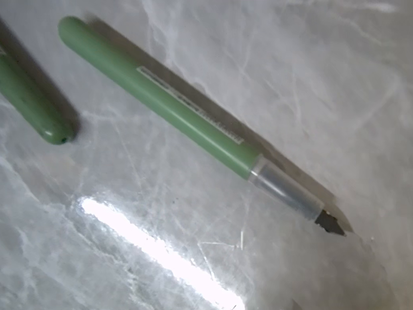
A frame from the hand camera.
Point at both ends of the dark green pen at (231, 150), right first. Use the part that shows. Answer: (344, 233) and (59, 23)
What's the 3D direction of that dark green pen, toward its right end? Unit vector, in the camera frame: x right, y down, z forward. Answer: (0.79, 0.53, -0.33)
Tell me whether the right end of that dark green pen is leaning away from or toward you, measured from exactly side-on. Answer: toward me
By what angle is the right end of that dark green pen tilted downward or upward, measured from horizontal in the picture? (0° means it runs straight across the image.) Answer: 36° downward
